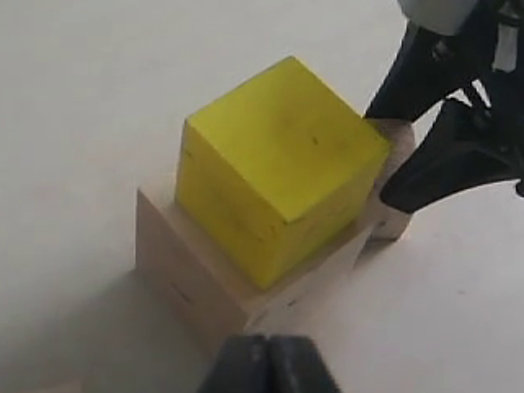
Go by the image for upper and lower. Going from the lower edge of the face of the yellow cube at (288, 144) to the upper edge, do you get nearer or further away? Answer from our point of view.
further away
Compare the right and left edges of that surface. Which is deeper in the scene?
right
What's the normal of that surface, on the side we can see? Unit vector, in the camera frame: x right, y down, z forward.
[0.13, -0.53, -0.84]
